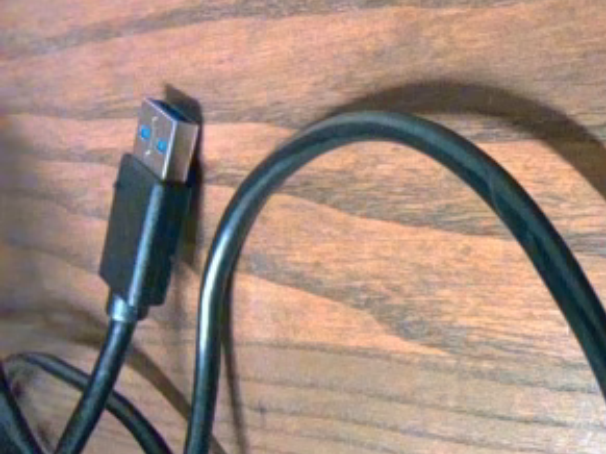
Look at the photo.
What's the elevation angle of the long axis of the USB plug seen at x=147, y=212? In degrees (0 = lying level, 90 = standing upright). 7°
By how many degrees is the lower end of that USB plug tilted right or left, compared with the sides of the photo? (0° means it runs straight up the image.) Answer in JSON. {"direction": "left", "degrees": 13}
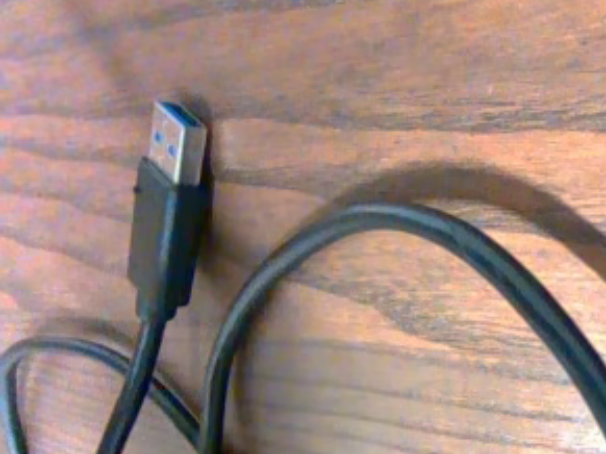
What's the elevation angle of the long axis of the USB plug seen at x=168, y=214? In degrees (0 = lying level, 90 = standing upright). 4°
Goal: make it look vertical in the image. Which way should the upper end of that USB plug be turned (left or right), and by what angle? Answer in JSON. {"turn": "left", "degrees": 5}
